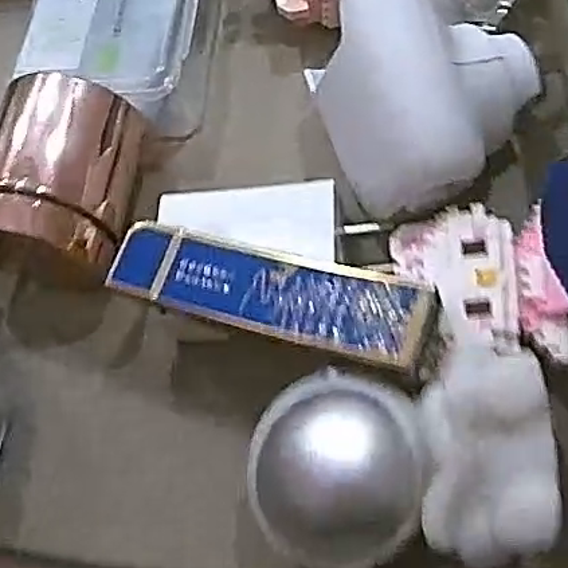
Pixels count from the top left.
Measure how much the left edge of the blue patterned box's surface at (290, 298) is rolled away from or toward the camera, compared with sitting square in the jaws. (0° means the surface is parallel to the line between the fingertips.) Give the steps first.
Normal (right, down, forward): (-0.23, -0.36, -0.90)
Line between the fingertips: (0.99, -0.02, 0.11)
Result: 19 degrees away

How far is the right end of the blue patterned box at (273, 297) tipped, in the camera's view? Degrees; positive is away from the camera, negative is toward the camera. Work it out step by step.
Ends: right (432, 334); left (115, 252)
Axis, left to right (right, down, forward): (0.91, 0.24, -0.33)
Result: -21

